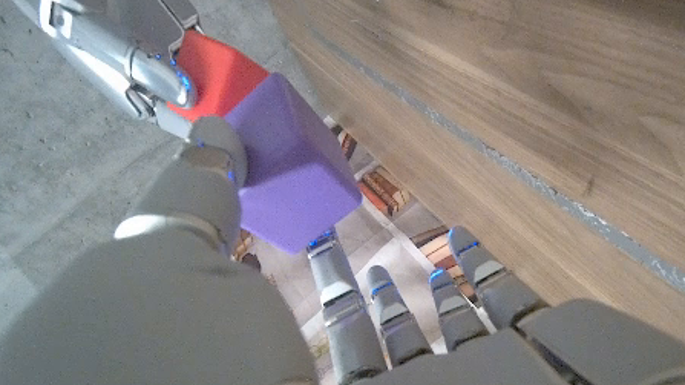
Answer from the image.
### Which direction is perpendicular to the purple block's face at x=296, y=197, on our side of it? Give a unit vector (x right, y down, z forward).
x=0.20, y=0.67, z=-0.72

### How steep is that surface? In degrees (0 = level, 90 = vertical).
72°

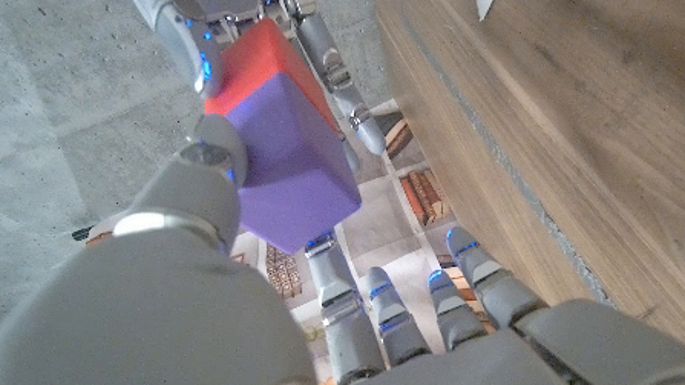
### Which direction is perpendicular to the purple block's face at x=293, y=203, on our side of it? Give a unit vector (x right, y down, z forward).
x=0.13, y=0.59, z=-0.79

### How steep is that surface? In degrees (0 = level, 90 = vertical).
87°

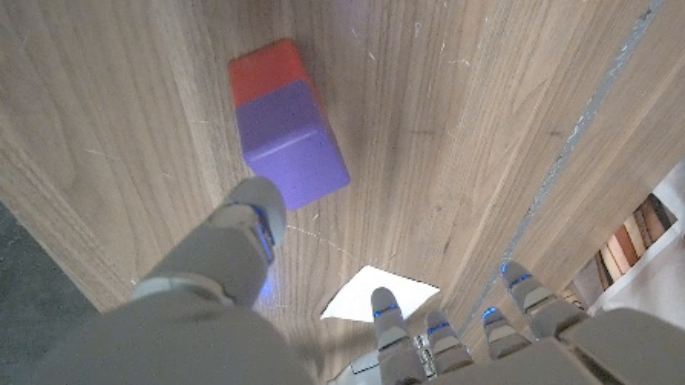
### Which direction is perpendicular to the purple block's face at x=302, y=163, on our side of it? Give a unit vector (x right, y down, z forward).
x=0.23, y=0.62, z=-0.75

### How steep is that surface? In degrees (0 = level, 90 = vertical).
4°

